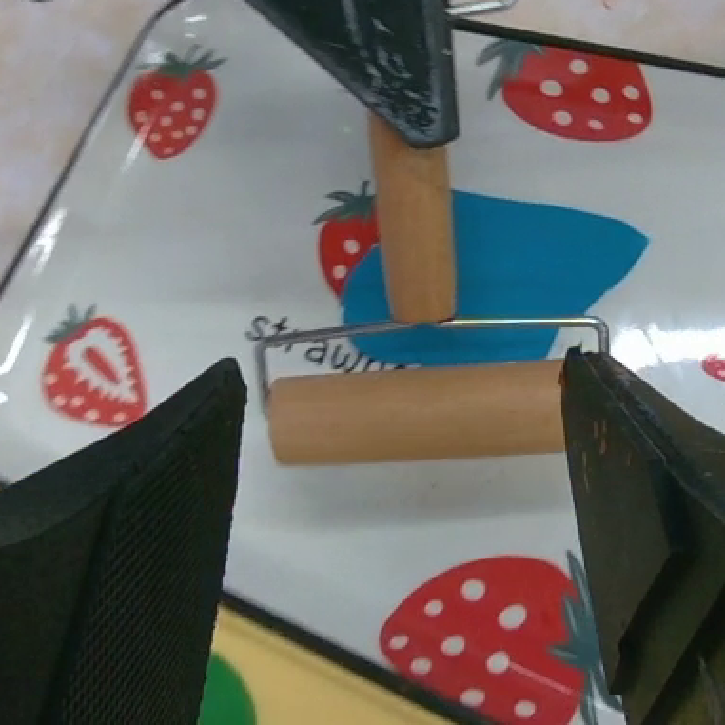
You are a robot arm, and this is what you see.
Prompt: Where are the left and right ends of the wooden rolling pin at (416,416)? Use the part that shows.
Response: (267,419) and (564,413)

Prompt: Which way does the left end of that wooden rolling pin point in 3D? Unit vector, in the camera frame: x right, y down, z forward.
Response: [-0.98, 0.03, 0.19]

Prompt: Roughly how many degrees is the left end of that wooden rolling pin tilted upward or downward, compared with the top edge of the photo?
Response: 1° down

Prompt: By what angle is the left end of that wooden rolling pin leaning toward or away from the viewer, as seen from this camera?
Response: 7° away

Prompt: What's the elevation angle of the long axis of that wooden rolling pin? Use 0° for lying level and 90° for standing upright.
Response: 6°

